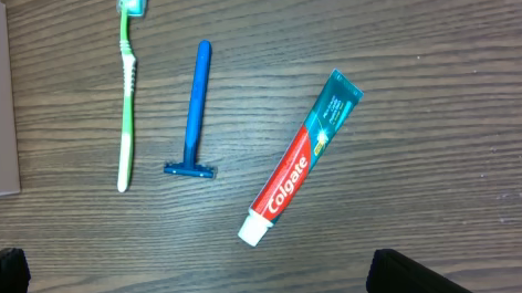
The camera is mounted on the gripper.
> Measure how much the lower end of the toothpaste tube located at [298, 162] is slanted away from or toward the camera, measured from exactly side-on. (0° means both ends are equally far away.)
Toward the camera by 10°
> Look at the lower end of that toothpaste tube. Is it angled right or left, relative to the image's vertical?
Left
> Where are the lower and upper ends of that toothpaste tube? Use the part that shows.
[245, 241] and [352, 77]
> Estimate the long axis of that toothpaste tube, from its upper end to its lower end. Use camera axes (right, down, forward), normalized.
[-0.54, 0.83, -0.15]
